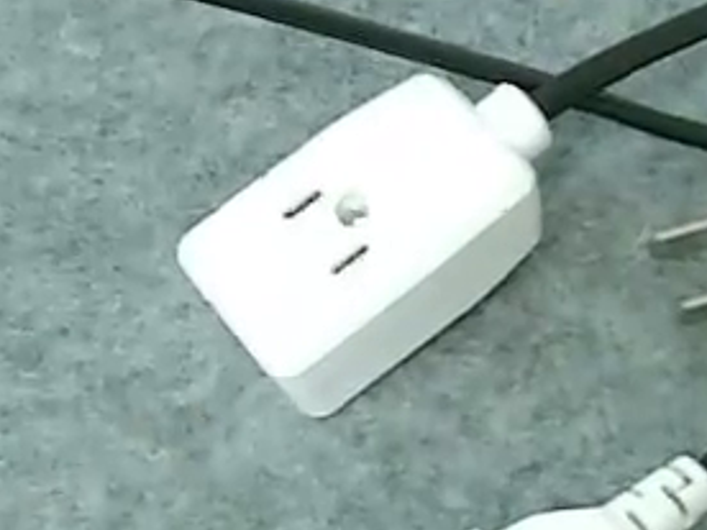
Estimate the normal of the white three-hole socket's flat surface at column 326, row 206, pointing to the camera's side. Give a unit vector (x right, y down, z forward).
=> (-0.17, -0.42, -0.89)
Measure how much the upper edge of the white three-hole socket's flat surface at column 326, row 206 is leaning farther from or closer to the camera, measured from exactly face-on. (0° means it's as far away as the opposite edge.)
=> Farther from the camera by 28°
